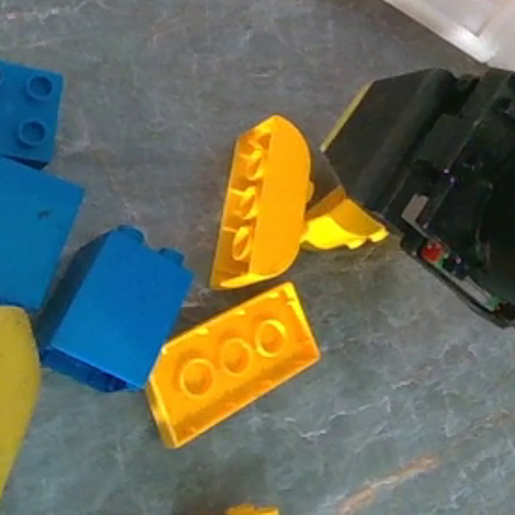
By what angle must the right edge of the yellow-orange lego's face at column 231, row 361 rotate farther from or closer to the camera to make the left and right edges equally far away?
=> Turn it 30° closer to the camera.
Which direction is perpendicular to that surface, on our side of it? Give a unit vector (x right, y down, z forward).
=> x=0.52, y=-0.12, z=-0.84
